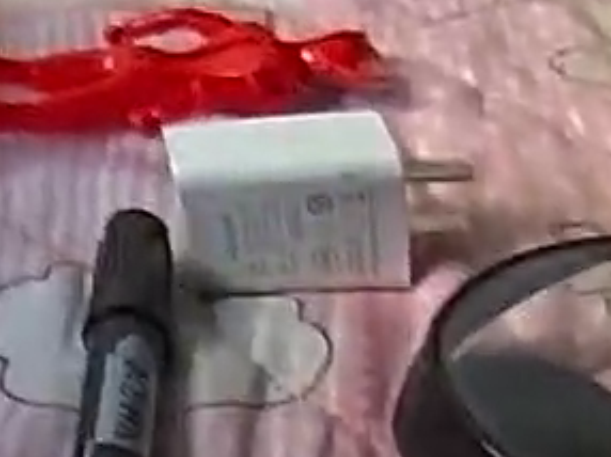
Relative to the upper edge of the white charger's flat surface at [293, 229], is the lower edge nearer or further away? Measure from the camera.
further away
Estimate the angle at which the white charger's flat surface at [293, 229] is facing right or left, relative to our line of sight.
7 deg right
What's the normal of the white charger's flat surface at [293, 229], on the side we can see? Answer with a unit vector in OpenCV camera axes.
x=0.11, y=0.55, z=-0.83
